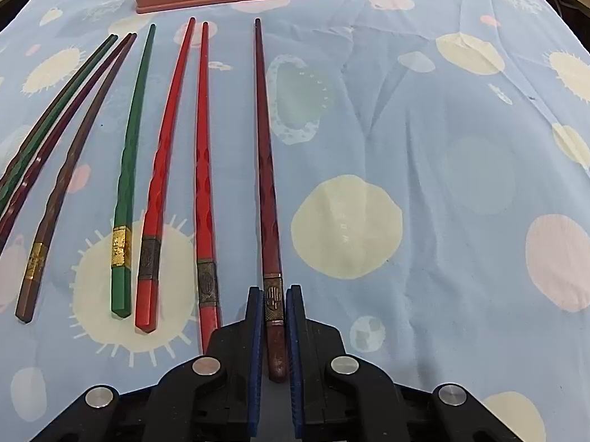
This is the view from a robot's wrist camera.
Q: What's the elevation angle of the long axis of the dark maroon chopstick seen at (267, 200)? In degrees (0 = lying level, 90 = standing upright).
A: 1°
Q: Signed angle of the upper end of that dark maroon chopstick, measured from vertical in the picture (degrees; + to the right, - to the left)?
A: -4
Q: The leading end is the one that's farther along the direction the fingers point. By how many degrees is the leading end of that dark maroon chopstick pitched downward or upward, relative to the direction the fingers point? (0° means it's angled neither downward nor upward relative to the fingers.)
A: 43° up
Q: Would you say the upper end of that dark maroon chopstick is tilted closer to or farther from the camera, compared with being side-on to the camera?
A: Farther
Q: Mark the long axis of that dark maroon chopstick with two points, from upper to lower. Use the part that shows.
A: (256, 19) and (279, 382)
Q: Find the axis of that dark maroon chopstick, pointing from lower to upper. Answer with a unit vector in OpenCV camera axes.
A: (-0.09, -0.85, 0.51)
